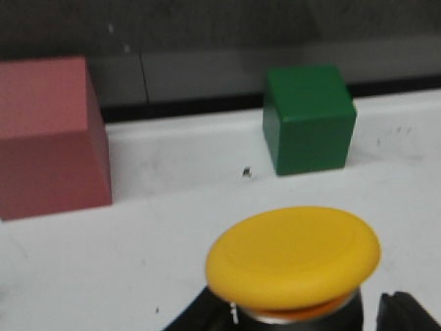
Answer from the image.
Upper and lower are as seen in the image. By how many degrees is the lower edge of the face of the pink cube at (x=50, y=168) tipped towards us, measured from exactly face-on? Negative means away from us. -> -46
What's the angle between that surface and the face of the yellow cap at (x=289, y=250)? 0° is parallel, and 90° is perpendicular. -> 68°
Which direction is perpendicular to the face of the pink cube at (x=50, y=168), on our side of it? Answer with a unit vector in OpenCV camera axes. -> (0.16, 0.71, -0.69)
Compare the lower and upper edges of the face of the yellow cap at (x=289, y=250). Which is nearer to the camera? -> Lower
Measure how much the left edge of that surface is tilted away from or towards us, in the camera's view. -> 7° away
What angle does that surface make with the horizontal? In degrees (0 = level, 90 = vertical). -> 23°
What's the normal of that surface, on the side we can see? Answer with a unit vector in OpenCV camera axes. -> (-0.13, -0.90, -0.41)
